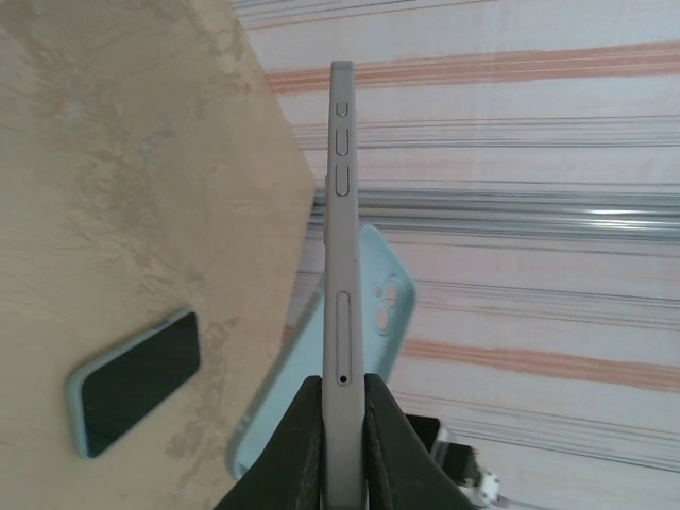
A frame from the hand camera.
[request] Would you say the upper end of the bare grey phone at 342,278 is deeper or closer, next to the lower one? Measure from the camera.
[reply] Deeper
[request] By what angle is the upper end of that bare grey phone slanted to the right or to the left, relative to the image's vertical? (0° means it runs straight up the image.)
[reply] 0°
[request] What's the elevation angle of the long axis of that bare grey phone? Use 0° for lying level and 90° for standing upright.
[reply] 11°
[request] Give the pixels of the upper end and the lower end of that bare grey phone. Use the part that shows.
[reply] 342,62 and 342,509
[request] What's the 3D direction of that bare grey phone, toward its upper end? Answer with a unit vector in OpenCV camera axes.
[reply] [0.00, -0.86, 0.52]
